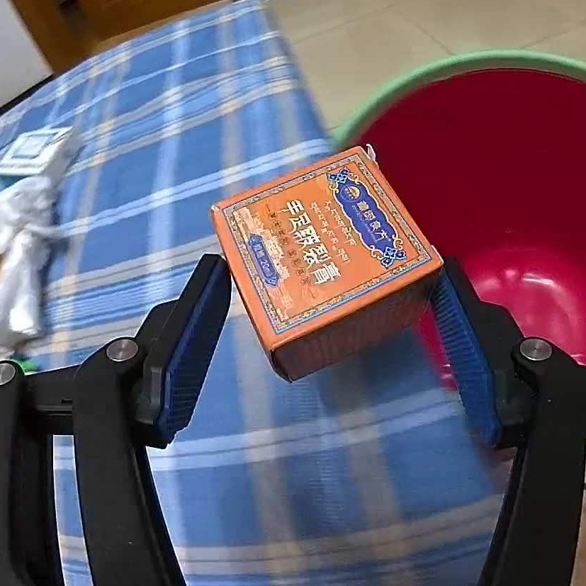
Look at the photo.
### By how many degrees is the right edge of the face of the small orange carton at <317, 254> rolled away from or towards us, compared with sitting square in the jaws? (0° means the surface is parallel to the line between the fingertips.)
4 degrees towards us

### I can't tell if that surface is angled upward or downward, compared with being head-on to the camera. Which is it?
upward

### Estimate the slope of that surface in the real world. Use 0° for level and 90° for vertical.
11 degrees

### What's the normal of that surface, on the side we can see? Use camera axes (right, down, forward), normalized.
(-0.14, -0.38, -0.91)

